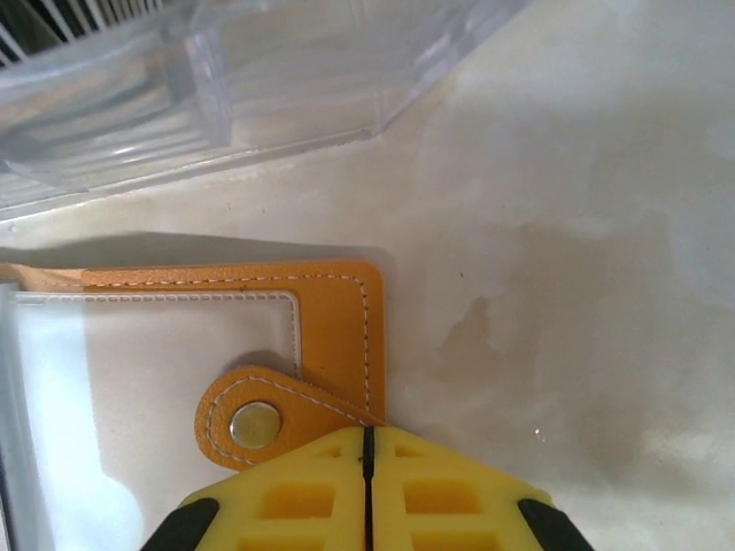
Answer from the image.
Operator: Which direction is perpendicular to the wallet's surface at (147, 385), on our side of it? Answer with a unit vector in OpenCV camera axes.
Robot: [-0.04, 0.15, -0.99]
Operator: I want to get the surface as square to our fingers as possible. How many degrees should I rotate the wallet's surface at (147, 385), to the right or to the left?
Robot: turn it 2 degrees right
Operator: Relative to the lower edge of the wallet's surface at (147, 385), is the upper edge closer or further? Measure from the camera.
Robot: closer
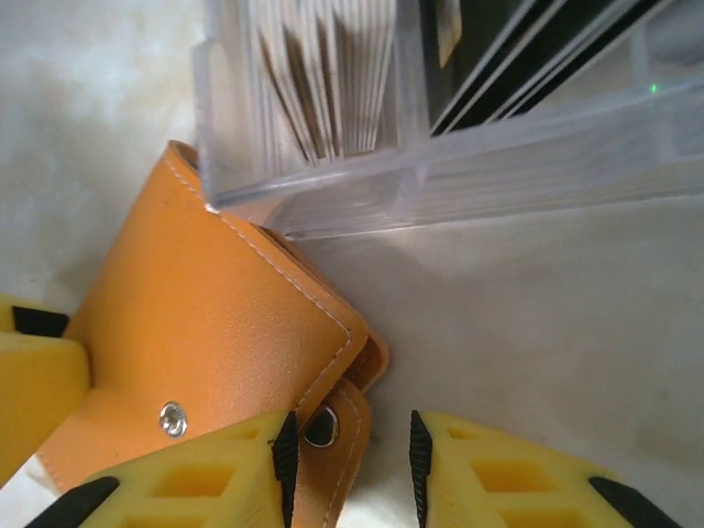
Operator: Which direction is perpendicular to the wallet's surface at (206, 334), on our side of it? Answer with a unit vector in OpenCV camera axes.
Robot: [-0.41, 0.04, -0.91]
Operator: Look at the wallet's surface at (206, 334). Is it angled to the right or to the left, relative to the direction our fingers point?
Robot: left
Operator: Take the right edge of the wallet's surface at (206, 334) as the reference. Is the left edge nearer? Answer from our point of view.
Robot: no
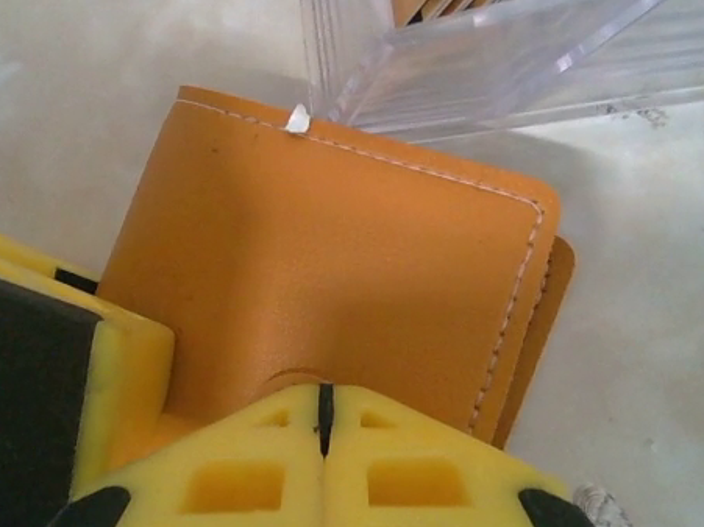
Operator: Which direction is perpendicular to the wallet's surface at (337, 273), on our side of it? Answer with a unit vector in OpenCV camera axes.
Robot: [-0.20, 0.01, -0.98]
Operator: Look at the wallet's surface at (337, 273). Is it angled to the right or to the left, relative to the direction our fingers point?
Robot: left
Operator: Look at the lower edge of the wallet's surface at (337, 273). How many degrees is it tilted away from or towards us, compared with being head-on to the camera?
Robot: 1 degree away
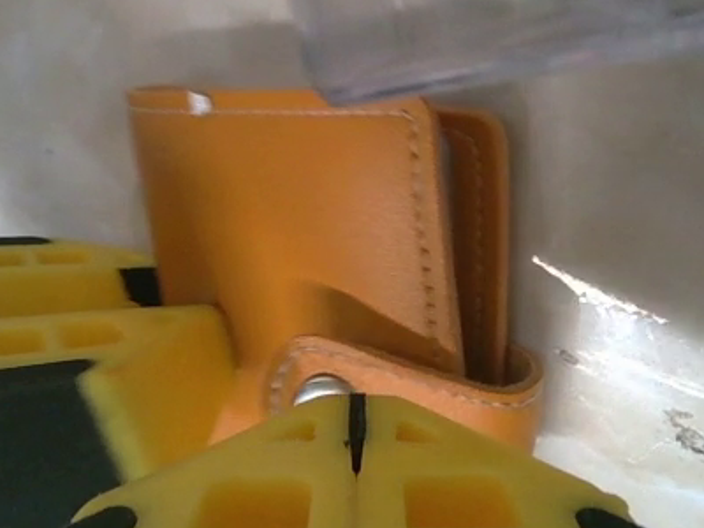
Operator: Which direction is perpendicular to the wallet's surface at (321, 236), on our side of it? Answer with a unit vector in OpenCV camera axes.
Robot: [-0.58, 0.35, -0.73]
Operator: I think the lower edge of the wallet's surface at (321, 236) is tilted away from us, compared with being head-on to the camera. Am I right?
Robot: yes
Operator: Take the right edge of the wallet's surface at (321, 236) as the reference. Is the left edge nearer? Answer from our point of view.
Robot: no
